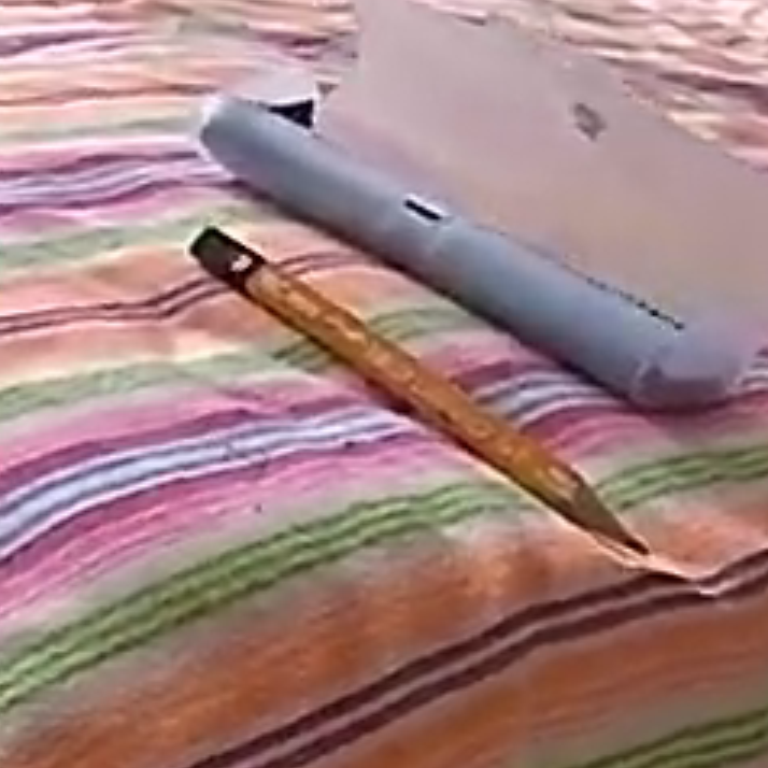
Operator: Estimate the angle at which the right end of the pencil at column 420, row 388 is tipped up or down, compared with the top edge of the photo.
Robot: Down by 35 degrees.
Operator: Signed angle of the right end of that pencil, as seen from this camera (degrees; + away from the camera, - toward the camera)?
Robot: -35
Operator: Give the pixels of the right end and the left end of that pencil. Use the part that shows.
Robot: column 639, row 548 and column 193, row 240
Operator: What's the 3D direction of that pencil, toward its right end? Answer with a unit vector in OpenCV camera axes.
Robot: x=0.68, y=0.46, z=-0.57
